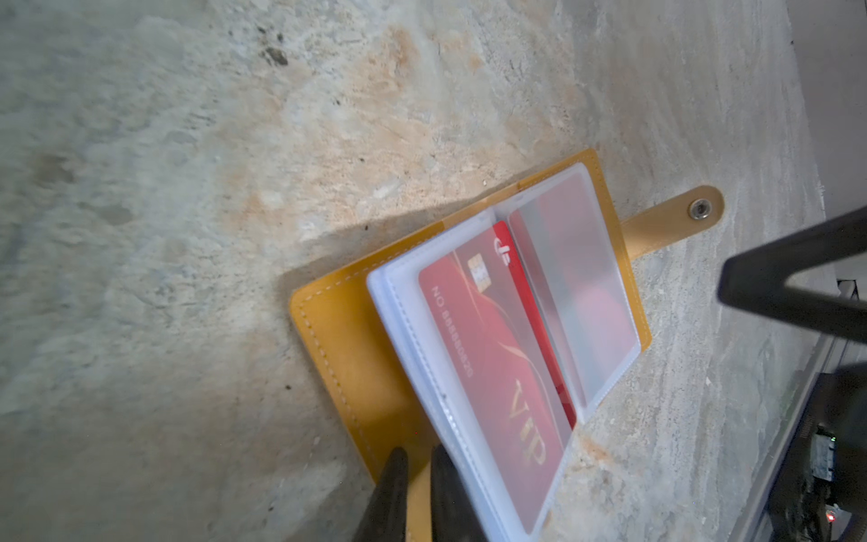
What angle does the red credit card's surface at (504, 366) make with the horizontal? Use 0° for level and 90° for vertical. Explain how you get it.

Normal (right, down, forward): x=0.68, y=-0.21, z=-0.70
Up: x=0.51, y=-0.10, z=-0.86
Result: 15 deg

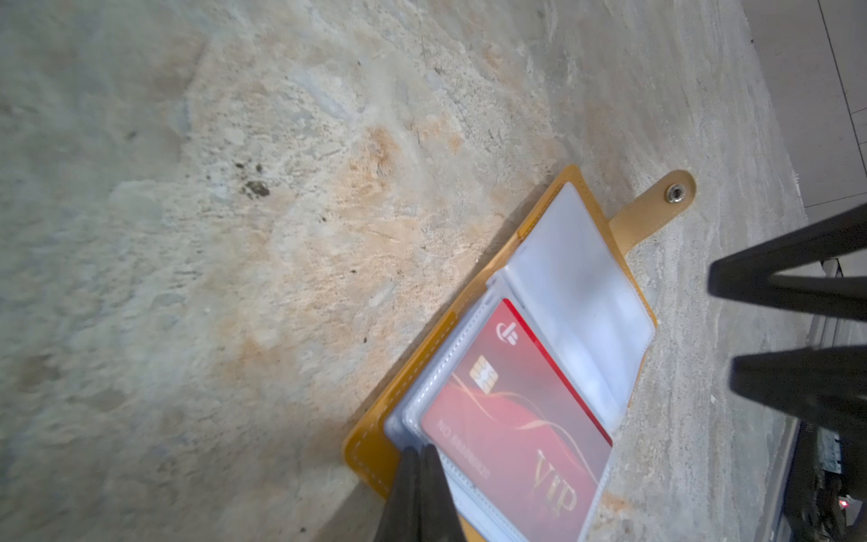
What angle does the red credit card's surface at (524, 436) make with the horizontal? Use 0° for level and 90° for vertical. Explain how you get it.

Normal (right, down, forward): x=0.52, y=-0.17, z=-0.84
Up: x=0.51, y=-0.17, z=-0.84
Result: 0 deg

